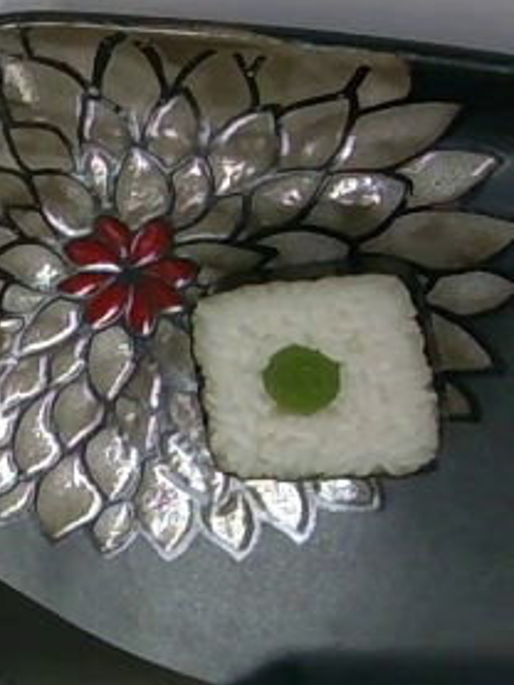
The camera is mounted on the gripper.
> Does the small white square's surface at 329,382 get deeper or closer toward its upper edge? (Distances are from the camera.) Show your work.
Normal (right, down, forward): (-0.14, 0.19, -0.97)
Result: closer
